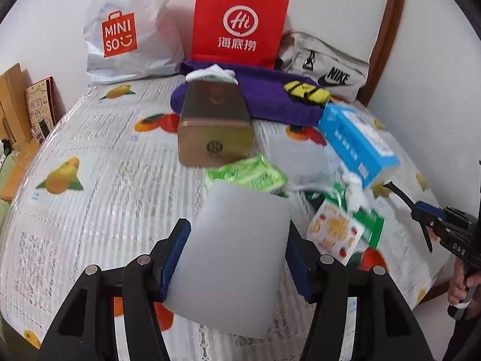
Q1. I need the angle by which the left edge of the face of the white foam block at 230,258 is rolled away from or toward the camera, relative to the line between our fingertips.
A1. Toward by 5 degrees

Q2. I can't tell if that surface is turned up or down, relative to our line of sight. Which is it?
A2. Up

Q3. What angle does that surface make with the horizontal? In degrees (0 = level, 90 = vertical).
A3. 4 degrees

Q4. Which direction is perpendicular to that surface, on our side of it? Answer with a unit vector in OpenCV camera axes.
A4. x=0.13, y=-0.66, z=-0.74

